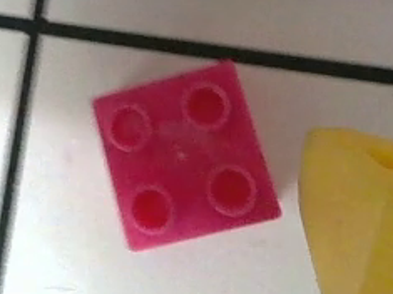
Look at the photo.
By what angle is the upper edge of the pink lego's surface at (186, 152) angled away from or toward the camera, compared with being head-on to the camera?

Toward by 5 deg

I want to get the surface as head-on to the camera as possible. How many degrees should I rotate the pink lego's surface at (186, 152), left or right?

Turn it right by 8 deg

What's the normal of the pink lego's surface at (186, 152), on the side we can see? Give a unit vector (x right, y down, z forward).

x=-0.12, y=0.08, z=-0.99

